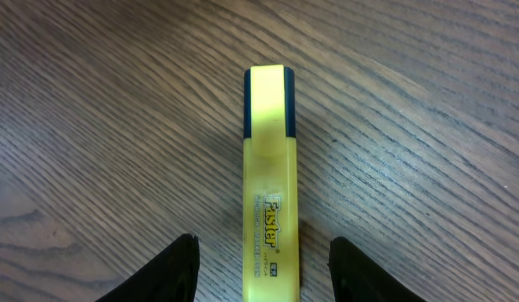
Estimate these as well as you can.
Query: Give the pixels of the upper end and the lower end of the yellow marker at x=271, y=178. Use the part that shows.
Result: x=270, y=65 and x=272, y=301
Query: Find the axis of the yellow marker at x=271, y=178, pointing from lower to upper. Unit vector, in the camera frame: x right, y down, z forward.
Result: x=0.00, y=-0.99, z=0.10
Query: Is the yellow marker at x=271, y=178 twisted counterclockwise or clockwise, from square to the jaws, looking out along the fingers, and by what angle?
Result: Counterclockwise by 1°
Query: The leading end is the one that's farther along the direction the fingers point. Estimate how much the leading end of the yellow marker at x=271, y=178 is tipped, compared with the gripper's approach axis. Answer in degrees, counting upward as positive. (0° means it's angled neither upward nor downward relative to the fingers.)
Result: 59
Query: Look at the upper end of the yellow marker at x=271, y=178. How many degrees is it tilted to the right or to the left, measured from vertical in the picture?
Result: To the left by 1°
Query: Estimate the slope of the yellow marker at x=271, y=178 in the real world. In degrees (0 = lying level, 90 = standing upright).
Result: 1°
